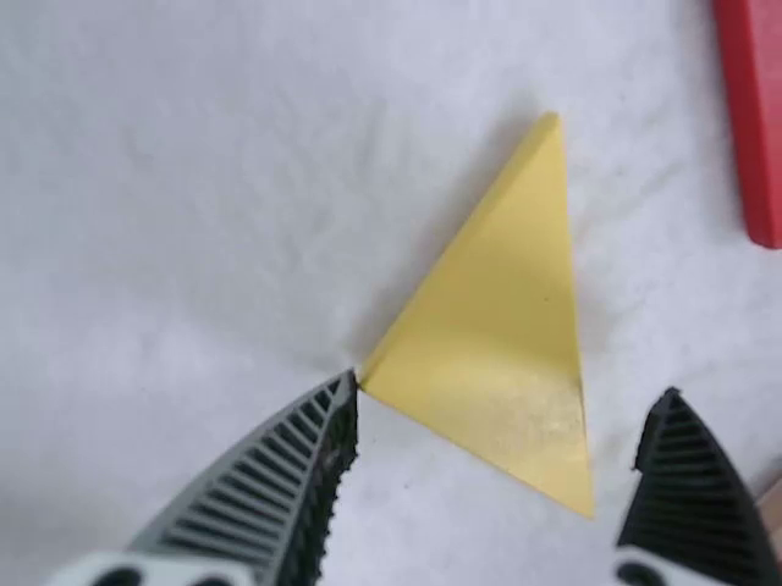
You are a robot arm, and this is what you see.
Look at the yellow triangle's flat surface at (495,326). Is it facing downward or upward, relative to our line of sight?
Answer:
Down
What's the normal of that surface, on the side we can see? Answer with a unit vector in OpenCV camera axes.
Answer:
(0.06, 0.27, -0.96)
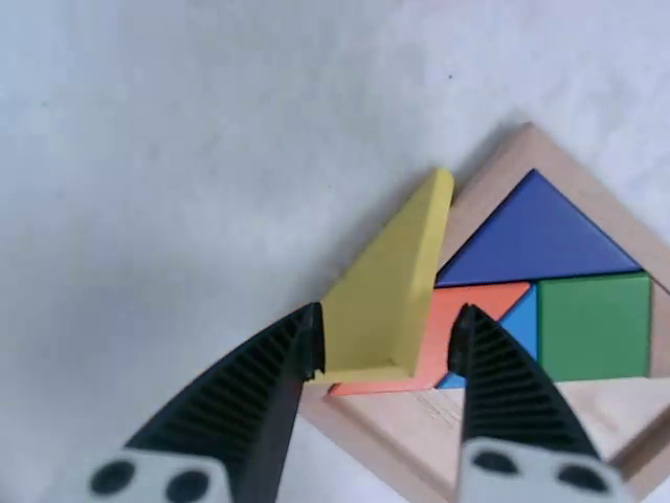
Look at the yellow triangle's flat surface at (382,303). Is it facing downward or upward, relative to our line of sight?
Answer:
Up
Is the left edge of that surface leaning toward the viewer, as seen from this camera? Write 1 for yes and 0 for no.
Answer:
0
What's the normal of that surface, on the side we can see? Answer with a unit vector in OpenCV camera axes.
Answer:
(-0.73, -0.54, -0.40)
